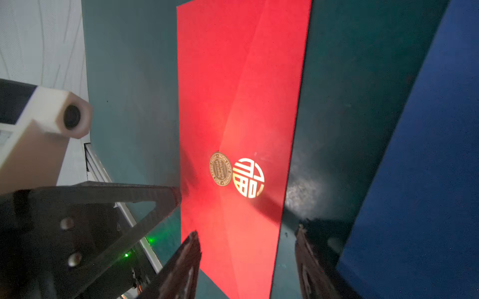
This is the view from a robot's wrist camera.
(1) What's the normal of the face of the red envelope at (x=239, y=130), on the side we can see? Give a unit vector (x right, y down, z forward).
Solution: x=-0.62, y=0.17, z=-0.77
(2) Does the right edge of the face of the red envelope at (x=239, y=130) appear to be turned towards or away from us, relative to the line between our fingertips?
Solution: Towards
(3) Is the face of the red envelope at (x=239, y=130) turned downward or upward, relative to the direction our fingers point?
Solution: Up
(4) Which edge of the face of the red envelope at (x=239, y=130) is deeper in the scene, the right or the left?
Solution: The left edge
